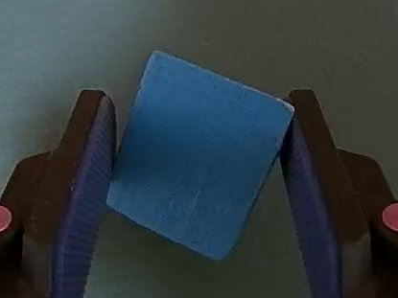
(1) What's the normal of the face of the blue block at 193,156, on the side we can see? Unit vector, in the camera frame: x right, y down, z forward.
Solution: x=-0.30, y=0.34, z=-0.89
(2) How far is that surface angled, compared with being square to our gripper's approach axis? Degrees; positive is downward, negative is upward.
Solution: -14
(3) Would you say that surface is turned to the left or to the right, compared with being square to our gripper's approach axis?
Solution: to the left
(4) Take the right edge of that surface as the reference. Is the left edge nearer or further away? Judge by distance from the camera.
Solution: further away
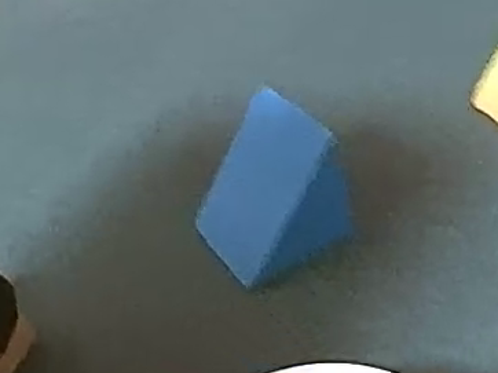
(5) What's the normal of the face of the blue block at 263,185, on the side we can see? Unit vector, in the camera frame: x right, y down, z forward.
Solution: x=-0.78, y=-0.18, z=-0.59
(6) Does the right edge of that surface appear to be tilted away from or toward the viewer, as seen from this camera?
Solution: toward the viewer
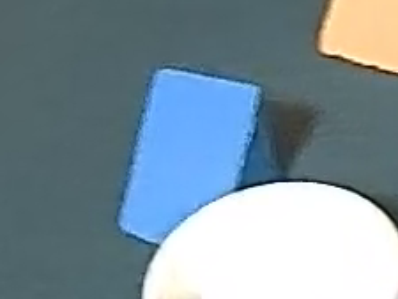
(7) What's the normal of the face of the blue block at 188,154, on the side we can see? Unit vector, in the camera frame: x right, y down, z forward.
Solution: x=-0.55, y=-0.13, z=-0.82
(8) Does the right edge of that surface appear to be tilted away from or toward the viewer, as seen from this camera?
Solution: toward the viewer
